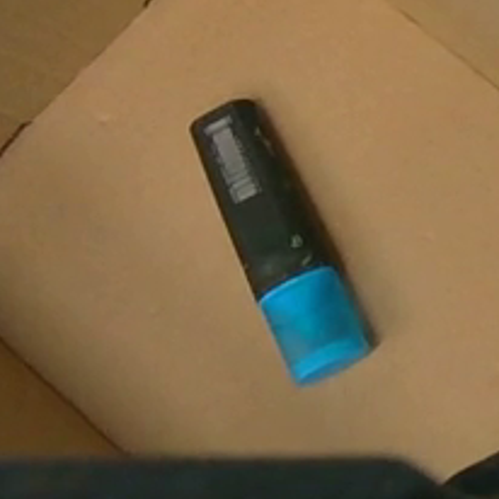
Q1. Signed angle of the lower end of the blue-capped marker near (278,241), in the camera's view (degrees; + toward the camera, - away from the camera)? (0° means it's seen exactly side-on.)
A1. 25

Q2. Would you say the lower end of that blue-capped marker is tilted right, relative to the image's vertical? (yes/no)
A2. yes

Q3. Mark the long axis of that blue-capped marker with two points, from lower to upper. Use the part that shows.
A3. (335,373) and (220,105)

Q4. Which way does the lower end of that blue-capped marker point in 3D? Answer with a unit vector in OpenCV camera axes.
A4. x=0.33, y=0.85, z=-0.42

